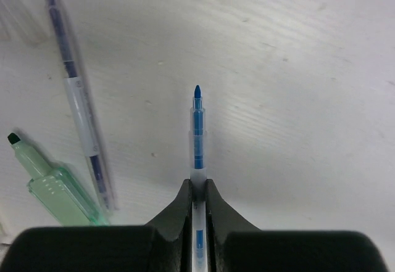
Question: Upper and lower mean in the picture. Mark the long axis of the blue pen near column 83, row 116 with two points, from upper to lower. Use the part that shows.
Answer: column 53, row 0 and column 108, row 212

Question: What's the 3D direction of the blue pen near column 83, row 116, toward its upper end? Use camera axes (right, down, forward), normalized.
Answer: [-0.04, -0.92, -0.38]

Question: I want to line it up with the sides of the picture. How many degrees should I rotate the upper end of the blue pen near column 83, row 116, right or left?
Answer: Turn it right by 15°

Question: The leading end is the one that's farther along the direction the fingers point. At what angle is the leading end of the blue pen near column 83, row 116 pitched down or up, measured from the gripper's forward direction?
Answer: Up by 66°

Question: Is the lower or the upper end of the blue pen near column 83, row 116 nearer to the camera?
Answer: The upper end

